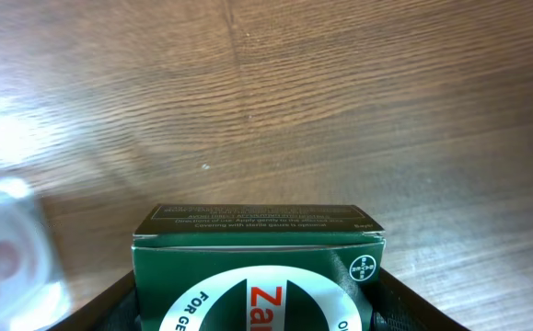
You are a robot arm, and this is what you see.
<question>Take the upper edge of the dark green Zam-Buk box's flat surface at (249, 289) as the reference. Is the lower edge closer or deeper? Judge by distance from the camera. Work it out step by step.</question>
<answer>Normal (right, down, forward): [0.06, 0.26, -0.96]
Result: deeper</answer>
